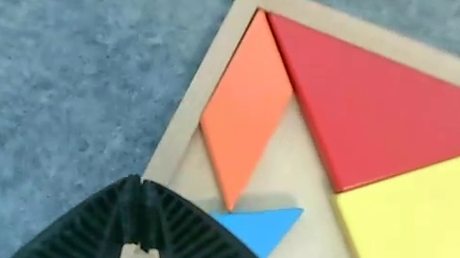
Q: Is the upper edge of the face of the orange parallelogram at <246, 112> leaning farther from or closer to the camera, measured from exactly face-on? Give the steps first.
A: Normal (right, down, forward): x=-0.04, y=-0.18, z=-0.98
Result: Farther from the camera.
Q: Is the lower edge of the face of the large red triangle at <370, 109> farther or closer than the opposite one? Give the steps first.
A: Normal (right, down, forward): x=-0.01, y=-0.18, z=-0.98
Result: Closer.
